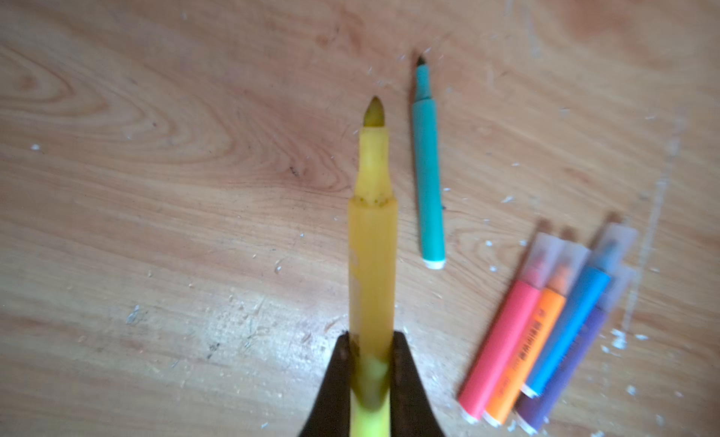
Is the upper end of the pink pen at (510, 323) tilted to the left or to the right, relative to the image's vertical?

right

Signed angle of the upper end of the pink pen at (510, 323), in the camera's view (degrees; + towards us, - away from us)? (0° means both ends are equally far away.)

6

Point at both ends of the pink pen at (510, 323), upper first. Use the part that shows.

(553, 236) and (464, 417)

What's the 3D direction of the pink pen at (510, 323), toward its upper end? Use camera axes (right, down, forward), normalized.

(0.47, -0.88, -0.05)

